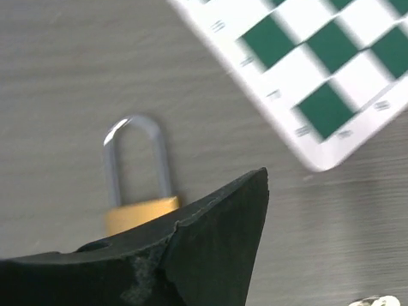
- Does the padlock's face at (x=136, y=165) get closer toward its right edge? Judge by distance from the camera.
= yes
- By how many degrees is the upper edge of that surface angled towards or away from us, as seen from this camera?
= away by 2°
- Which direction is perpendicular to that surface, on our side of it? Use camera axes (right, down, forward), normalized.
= [-0.41, -0.06, -0.91]
